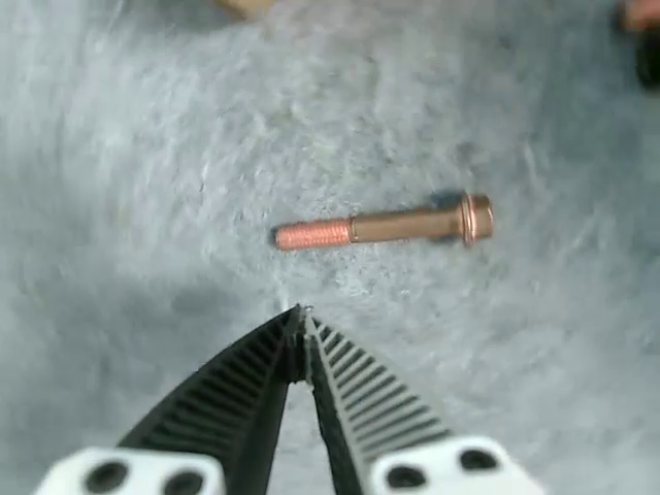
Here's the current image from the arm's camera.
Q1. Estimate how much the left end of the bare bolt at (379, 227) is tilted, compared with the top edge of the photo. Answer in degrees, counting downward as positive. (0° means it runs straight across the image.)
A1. 7

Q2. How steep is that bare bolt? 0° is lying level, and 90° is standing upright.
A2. 1°

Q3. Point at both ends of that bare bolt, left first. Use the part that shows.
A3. (271, 239) and (493, 214)

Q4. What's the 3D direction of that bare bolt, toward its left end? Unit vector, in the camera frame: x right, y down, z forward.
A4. [-0.97, 0.11, 0.23]

